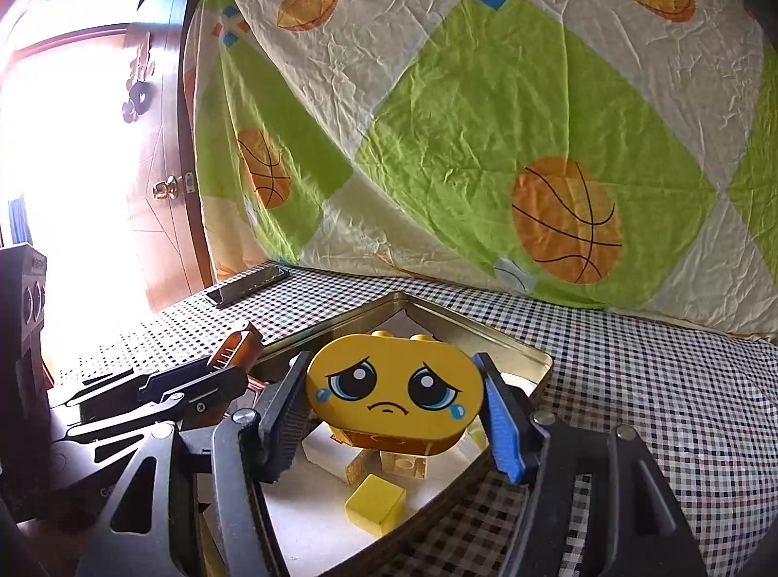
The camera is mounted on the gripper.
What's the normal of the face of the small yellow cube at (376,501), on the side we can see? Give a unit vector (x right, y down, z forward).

(-0.02, -0.89, -0.45)

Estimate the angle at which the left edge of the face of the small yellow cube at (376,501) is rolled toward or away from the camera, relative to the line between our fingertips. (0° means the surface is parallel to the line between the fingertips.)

1 deg away

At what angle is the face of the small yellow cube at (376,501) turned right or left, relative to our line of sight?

3 deg left

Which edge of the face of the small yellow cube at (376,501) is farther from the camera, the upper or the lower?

Upper

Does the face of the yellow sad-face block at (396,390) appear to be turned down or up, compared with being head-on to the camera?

Up

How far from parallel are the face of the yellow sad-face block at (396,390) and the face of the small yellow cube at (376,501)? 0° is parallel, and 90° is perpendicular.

22 deg

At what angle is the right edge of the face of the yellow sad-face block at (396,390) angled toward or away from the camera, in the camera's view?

1 deg toward

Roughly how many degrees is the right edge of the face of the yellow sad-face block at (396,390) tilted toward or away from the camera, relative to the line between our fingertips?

2 deg toward

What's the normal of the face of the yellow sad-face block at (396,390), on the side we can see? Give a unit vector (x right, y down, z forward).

(-0.03, -0.65, -0.76)

